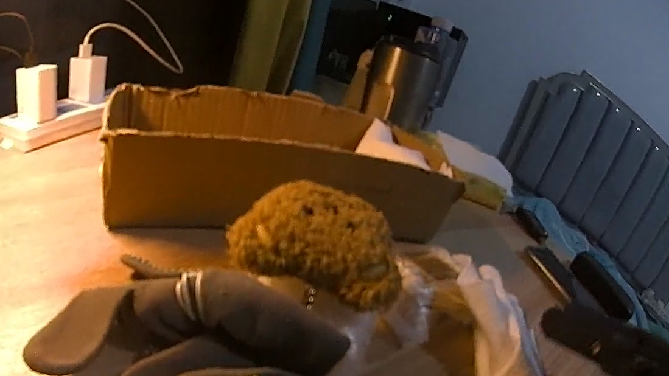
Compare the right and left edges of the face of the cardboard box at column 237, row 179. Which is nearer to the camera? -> left
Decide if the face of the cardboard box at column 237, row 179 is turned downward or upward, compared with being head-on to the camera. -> down
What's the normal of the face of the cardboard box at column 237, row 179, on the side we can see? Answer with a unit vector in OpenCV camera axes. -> (0.33, 0.61, -0.72)
